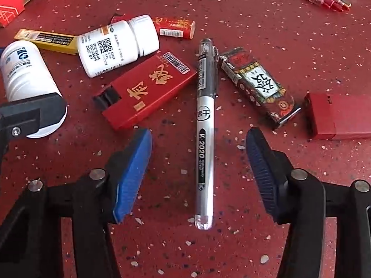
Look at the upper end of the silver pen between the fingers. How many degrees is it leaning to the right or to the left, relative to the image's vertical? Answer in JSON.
{"direction": "right", "degrees": 1}
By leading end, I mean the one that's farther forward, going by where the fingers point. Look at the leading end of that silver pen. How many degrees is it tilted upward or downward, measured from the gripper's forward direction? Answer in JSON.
{"direction": "up", "degrees": 41}
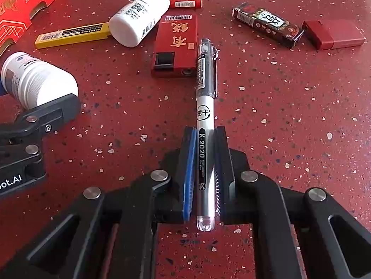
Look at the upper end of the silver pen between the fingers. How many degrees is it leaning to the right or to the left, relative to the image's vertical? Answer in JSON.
{"direction": "none", "degrees": 0}
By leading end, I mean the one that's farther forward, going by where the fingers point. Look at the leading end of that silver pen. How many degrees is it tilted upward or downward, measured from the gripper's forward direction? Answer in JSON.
{"direction": "up", "degrees": 35}
